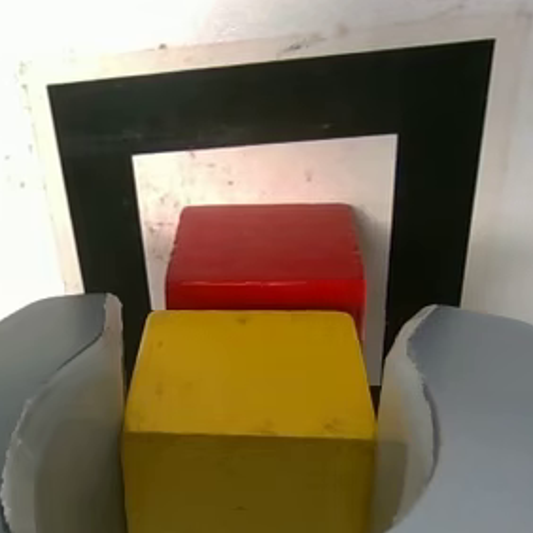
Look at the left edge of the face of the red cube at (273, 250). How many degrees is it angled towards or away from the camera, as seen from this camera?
towards by 1 deg
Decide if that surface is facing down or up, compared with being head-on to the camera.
up
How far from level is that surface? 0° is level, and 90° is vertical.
90 deg
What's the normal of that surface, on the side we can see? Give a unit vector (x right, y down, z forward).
[0.00, -0.89, -0.45]
